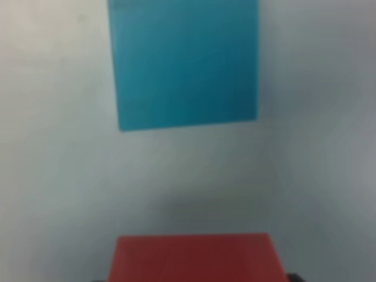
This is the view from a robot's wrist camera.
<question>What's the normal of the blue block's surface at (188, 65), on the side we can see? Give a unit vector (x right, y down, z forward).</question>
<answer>x=0.11, y=0.17, z=-0.98</answer>
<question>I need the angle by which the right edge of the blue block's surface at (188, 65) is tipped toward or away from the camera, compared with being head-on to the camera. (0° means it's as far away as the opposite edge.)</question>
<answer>6° away from the camera.</answer>
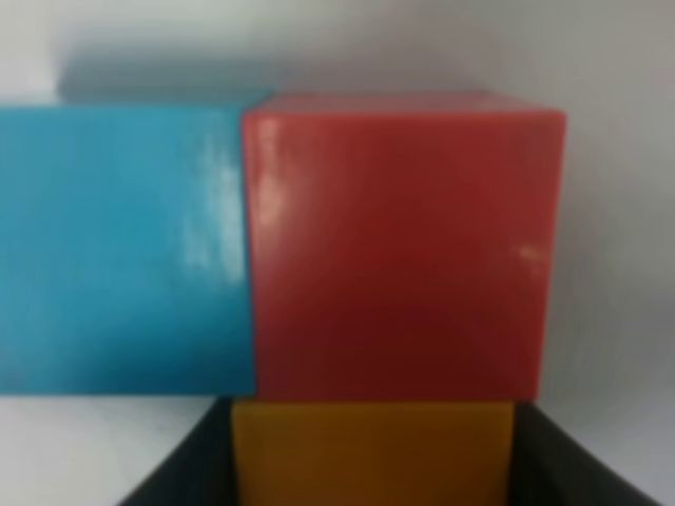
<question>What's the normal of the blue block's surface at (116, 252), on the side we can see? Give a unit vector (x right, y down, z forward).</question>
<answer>x=-0.02, y=0.28, z=-0.96</answer>
